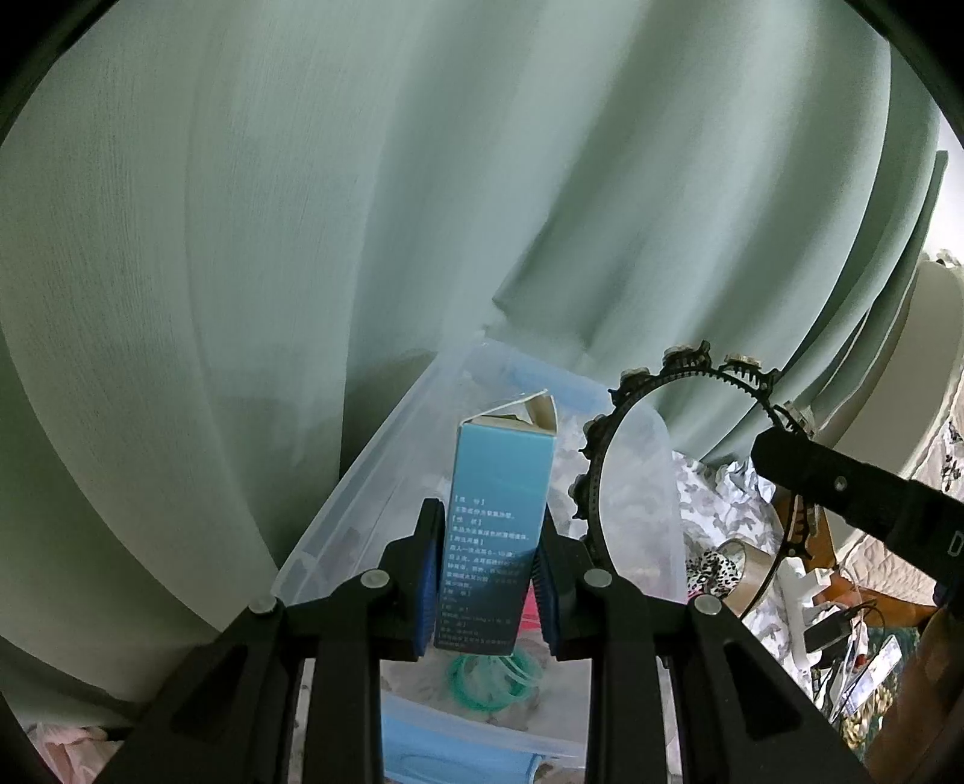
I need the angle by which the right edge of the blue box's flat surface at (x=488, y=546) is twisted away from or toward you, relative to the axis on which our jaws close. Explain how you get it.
Normal (right, down, forward): (-0.01, -0.02, -1.00)
Line between the fingertips: (1.00, 0.01, 0.02)
Result: 2° toward
